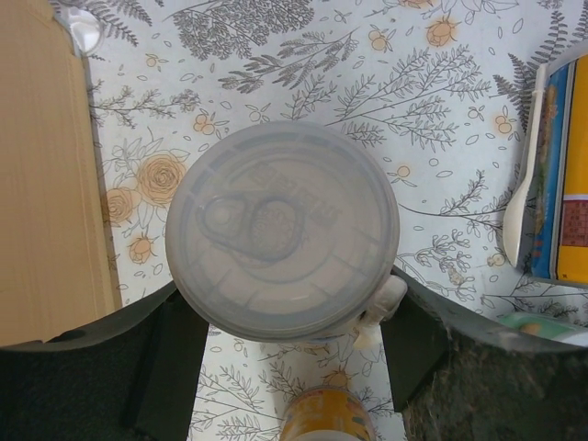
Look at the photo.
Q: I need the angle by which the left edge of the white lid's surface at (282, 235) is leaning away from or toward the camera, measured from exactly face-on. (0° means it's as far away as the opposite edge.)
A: 4° away from the camera
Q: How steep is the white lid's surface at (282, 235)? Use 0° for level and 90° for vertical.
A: 6°
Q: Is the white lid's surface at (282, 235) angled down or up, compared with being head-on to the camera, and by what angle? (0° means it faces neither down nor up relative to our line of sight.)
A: 7° up
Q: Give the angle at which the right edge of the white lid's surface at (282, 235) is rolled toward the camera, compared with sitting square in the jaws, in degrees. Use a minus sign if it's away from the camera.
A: 1
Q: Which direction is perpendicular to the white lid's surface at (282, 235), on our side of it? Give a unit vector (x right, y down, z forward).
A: [-0.03, -0.16, -0.99]
